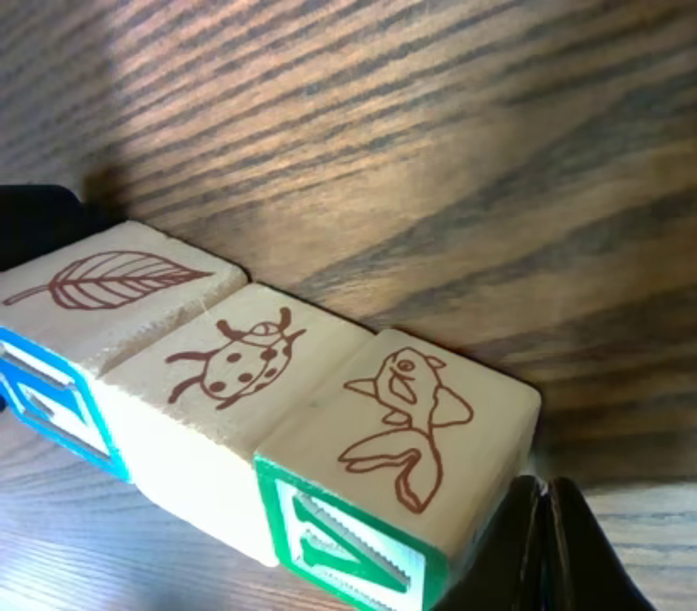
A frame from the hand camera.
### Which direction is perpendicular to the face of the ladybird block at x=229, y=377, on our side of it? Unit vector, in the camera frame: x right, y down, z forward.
(-0.03, -0.78, -0.62)

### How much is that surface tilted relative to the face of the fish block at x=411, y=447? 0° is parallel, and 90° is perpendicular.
1°

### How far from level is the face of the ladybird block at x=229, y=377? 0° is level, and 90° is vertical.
89°

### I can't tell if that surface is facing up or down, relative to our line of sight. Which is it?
Up

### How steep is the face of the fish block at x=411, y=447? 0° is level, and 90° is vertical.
89°

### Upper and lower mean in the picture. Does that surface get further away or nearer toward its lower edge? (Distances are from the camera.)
Nearer

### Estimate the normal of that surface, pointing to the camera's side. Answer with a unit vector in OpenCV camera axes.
(-0.04, -0.78, -0.63)

